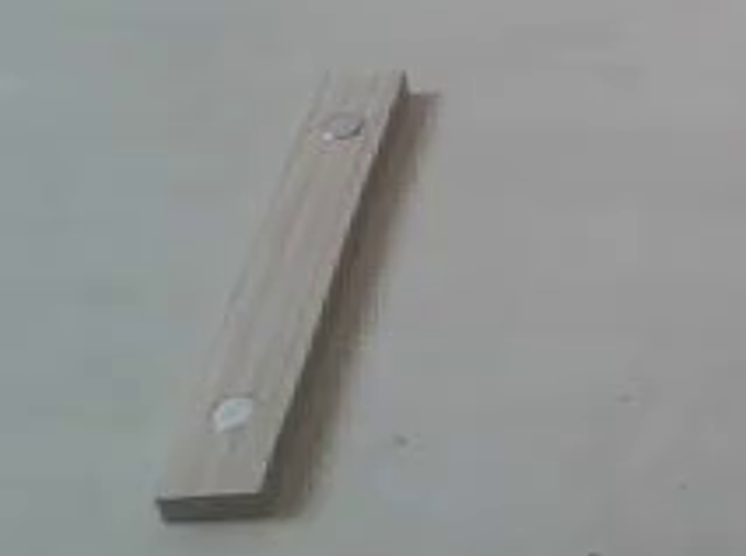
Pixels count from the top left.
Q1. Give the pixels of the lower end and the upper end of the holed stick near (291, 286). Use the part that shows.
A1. (206, 529) and (370, 63)

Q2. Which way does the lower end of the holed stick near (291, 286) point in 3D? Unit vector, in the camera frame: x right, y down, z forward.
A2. (-0.18, 0.73, -0.66)

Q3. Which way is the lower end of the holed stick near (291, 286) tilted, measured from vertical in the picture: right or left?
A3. Left.

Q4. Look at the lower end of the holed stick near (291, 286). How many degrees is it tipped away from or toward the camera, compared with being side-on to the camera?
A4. 41 degrees toward.

